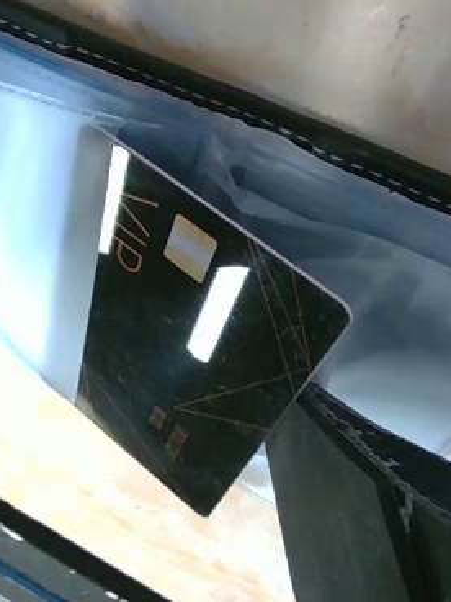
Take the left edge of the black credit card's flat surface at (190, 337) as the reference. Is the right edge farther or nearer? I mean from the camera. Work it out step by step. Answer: Normal (right, down, forward): x=-0.54, y=0.53, z=-0.66
Result: nearer
